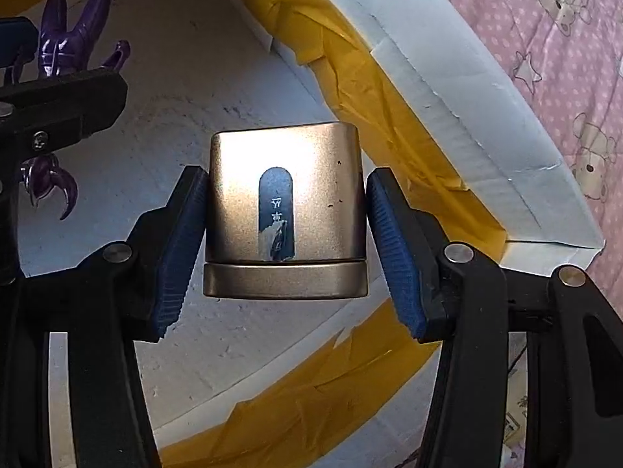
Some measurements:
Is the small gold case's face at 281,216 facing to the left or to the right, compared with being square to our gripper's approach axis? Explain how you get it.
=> Normal (right, down, forward): x=-0.11, y=-0.09, z=-0.99
Fingers: x=-0.06, y=-0.61, z=0.79
Result: Left
